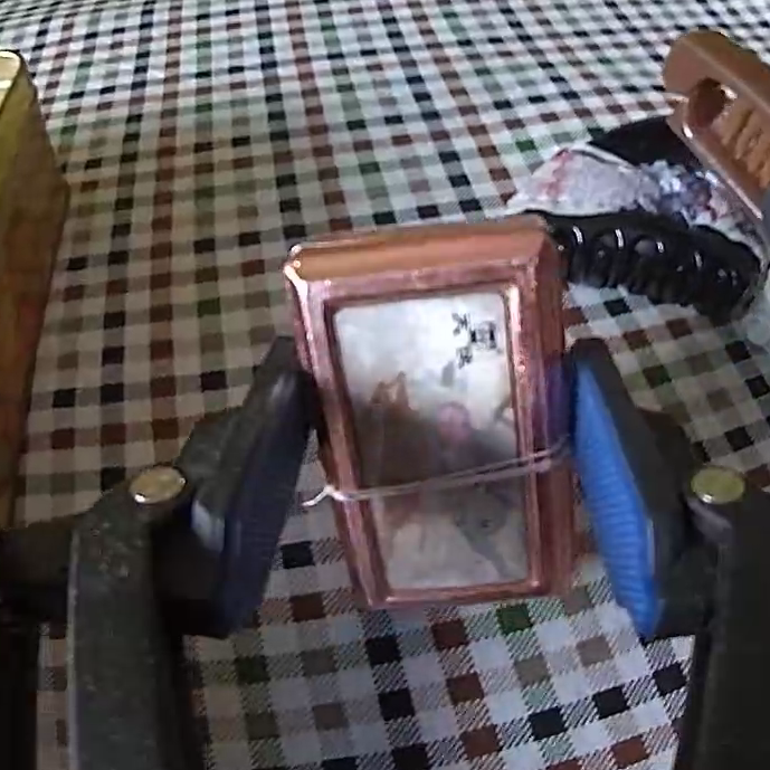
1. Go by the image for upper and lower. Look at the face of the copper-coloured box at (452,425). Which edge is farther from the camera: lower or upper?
the lower edge
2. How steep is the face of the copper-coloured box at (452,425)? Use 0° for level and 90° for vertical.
57°
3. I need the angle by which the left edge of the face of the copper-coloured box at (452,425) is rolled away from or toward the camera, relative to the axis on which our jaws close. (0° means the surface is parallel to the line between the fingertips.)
toward the camera by 1°
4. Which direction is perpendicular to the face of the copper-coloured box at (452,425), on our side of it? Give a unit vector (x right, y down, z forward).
x=-0.04, y=0.44, z=-0.90
